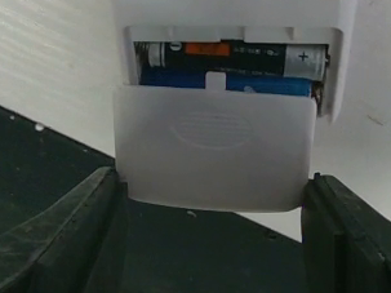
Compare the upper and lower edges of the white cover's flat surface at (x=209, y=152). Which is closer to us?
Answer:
upper
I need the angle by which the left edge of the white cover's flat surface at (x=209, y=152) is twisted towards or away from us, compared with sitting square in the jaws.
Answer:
away by 3 deg
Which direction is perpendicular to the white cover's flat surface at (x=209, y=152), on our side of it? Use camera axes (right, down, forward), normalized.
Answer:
(-0.09, 0.51, -0.85)
